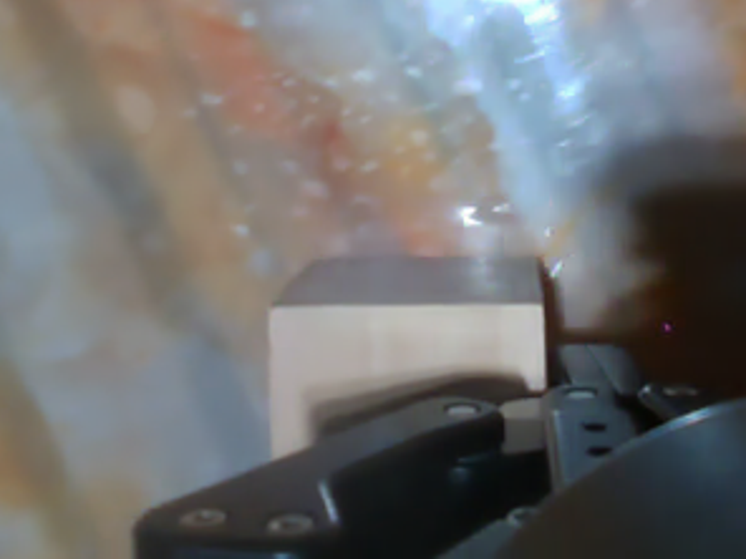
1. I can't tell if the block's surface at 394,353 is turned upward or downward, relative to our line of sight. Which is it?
down
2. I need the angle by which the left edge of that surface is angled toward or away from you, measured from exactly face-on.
6 degrees away
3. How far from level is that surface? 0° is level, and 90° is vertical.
5 degrees
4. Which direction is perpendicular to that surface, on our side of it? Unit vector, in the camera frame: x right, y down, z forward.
[-0.13, 0.12, -0.98]
